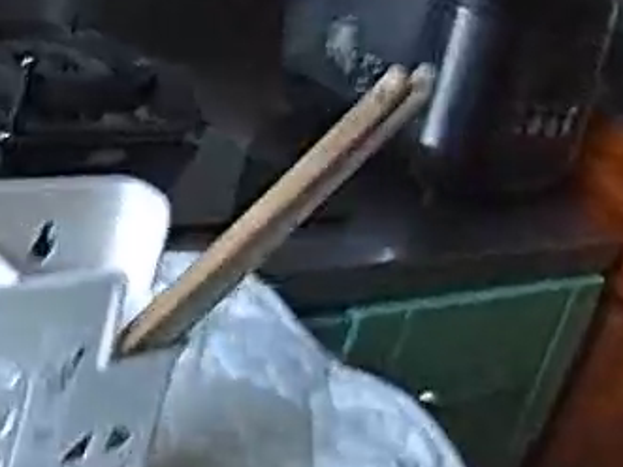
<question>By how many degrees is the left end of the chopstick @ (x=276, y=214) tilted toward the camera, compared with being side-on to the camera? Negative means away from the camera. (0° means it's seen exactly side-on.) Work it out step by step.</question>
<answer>Ends: left (x=119, y=361); right (x=427, y=64)
Axis, right to left (right, down, forward): (-0.68, 0.61, 0.41)
Result: -26</answer>
